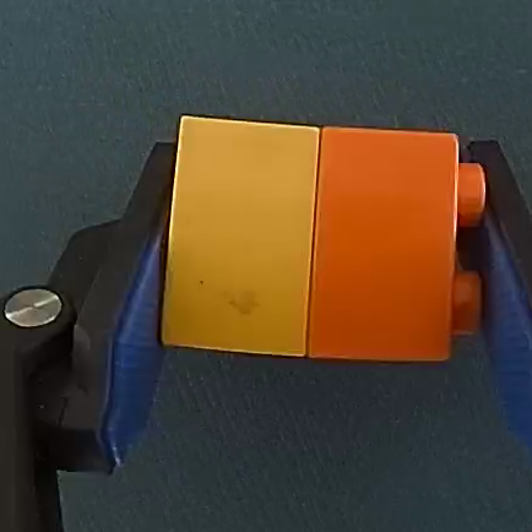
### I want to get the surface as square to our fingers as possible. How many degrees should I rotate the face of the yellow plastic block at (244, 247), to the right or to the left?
Turn it to the left by 4°

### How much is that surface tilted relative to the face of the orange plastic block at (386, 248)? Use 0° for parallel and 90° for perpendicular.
1°

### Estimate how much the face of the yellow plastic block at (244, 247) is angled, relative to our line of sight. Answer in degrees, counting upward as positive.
2

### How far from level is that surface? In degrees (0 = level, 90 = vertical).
2°

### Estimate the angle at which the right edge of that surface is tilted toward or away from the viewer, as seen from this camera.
Toward the viewer by 1°

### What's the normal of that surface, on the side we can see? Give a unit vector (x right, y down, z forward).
(0.00, -0.01, -1.00)

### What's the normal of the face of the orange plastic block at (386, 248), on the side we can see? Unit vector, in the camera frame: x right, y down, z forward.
(0.01, 0.01, -1.00)

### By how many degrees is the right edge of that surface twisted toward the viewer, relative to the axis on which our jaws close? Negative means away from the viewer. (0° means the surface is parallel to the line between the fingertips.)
-4

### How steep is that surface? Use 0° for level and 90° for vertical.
0°

